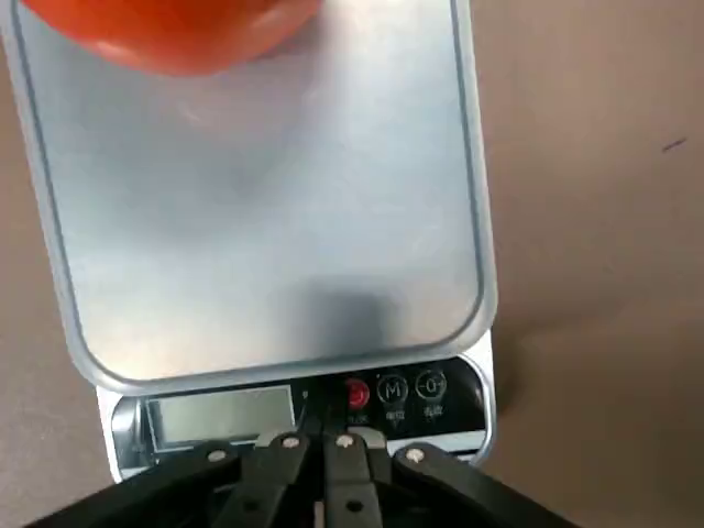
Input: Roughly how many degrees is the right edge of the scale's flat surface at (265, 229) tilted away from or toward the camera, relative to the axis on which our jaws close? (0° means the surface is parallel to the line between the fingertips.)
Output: away by 3 deg
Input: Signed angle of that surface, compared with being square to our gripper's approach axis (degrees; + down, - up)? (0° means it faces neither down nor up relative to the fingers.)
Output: -2
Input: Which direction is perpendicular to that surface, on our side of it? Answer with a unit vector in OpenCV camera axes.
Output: (0.03, 0.08, -1.00)
